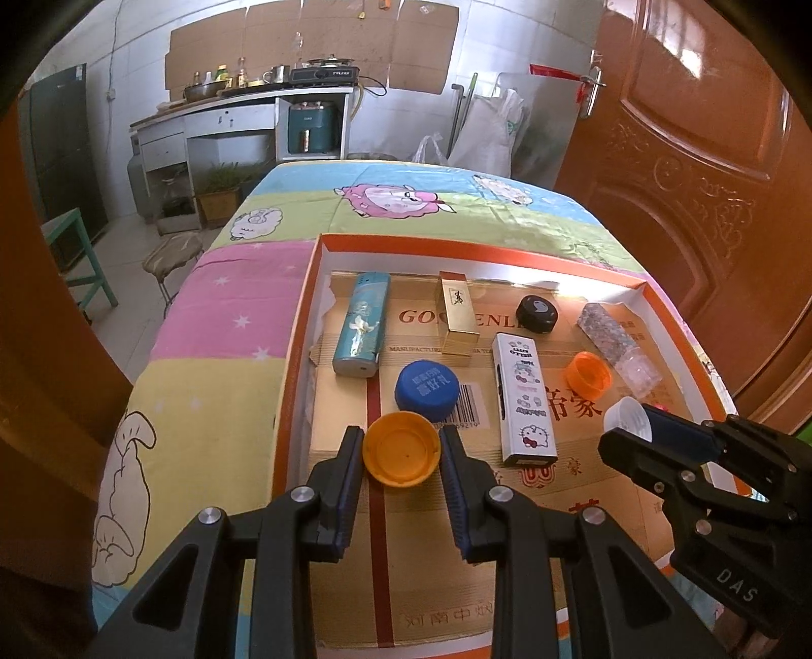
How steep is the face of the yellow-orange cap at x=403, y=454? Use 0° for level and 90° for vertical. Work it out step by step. Normal (right, down, forward): (0.07, -0.38, -0.92)
Up: (0.14, -0.69, -0.71)
Result: 22°
